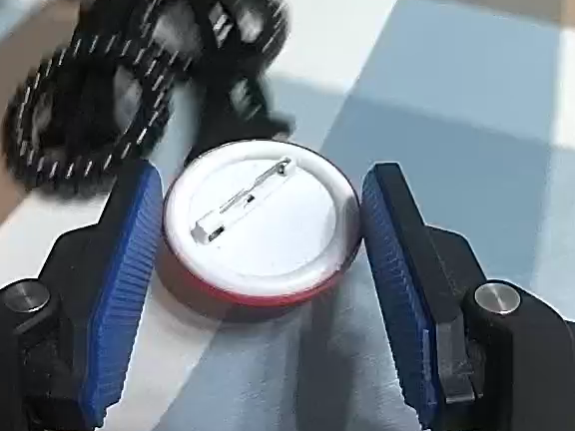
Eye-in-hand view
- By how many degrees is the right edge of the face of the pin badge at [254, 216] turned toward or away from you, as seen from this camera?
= Away from me by 5°
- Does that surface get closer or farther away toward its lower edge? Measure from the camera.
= Closer
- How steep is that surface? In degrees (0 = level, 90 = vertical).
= 10°
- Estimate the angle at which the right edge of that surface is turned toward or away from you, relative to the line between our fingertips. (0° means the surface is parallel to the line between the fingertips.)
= Away from me by 5°
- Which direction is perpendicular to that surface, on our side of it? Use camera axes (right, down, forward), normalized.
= x=0.11, y=-0.51, z=-0.85
